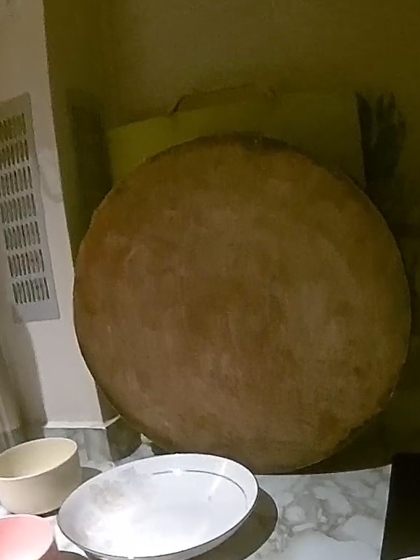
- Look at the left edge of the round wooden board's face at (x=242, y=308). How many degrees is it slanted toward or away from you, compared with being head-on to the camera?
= away by 17°
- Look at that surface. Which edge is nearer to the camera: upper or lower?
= upper
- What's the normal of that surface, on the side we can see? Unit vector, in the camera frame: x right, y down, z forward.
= [-0.34, 0.16, -0.93]
